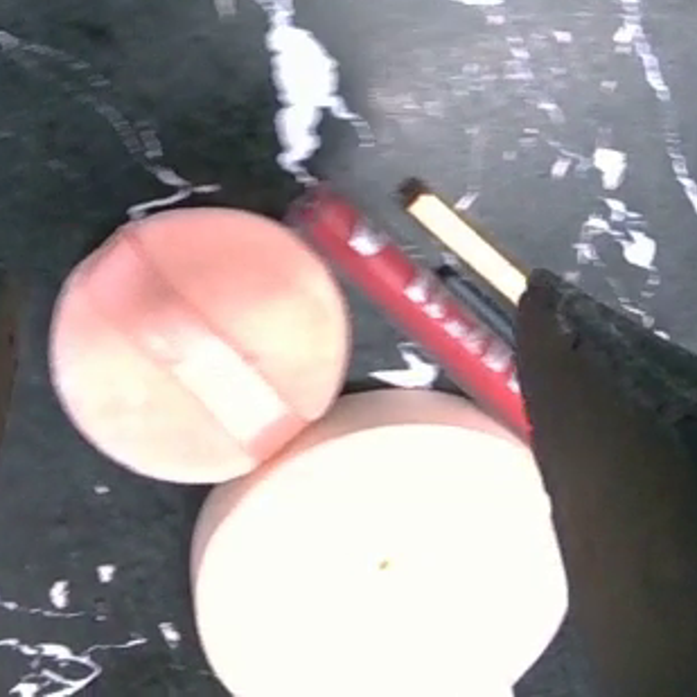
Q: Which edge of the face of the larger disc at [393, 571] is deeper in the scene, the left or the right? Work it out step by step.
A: Normal (right, down, forward): x=0.20, y=0.48, z=-0.85
Result: right
